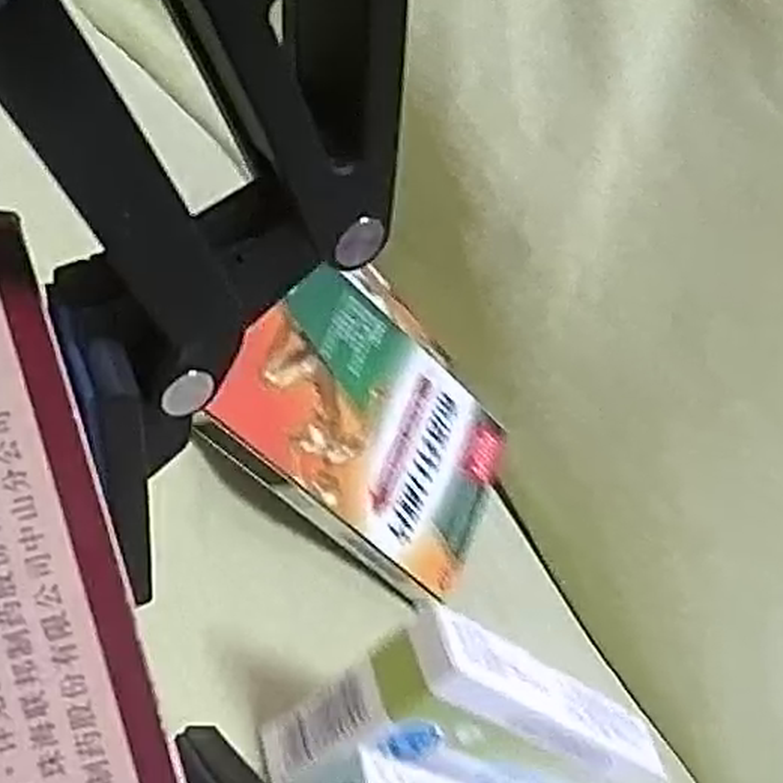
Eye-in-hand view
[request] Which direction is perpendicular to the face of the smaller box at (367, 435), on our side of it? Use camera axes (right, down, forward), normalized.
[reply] x=0.72, y=-0.24, z=-0.65
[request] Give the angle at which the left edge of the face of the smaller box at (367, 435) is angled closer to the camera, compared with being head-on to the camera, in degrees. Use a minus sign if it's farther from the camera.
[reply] 46
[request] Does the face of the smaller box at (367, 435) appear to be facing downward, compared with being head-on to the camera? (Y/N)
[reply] N
